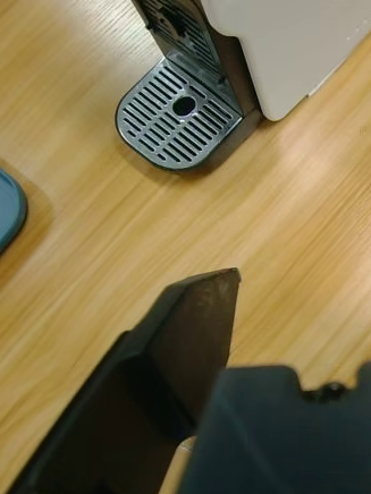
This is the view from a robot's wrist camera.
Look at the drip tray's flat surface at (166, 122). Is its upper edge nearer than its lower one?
no
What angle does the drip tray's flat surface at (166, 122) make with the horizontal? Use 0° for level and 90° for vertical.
2 deg
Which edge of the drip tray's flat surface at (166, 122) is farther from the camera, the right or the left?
the left edge
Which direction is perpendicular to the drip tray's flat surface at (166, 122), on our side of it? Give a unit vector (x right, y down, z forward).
[-0.35, -0.20, -0.91]
